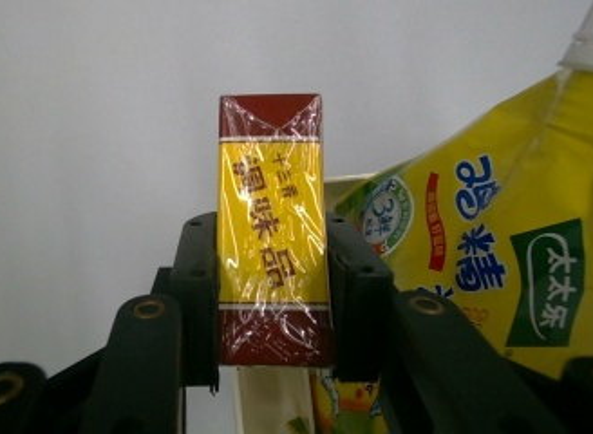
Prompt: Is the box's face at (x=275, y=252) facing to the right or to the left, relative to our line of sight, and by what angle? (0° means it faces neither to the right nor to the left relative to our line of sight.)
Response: 3° right

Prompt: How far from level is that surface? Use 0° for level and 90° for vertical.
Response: 9°

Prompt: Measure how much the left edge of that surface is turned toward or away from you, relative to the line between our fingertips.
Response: 4° away

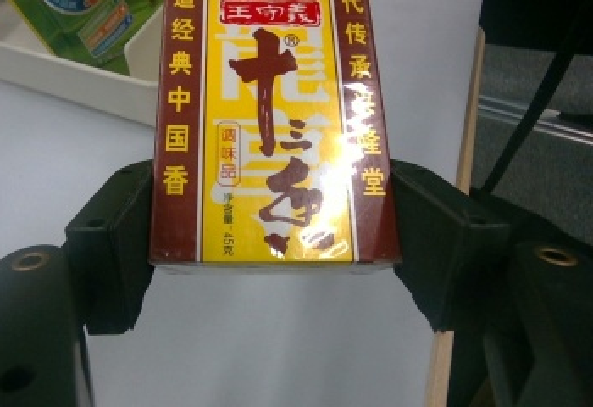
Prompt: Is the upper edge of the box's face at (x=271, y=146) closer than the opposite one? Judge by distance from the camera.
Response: No

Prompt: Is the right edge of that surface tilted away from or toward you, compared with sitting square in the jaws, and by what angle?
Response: 3° away

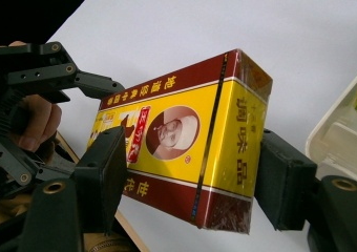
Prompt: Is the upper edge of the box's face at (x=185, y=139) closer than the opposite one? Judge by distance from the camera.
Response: No

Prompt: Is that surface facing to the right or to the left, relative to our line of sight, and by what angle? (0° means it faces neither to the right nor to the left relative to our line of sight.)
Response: 46° left

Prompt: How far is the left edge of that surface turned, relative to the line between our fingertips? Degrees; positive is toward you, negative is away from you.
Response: -49

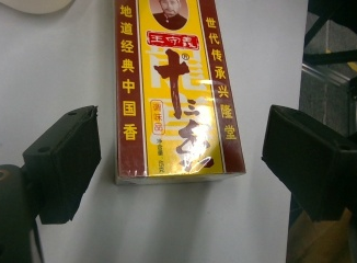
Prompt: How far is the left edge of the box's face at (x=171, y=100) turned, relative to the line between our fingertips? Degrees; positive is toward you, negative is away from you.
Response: 15

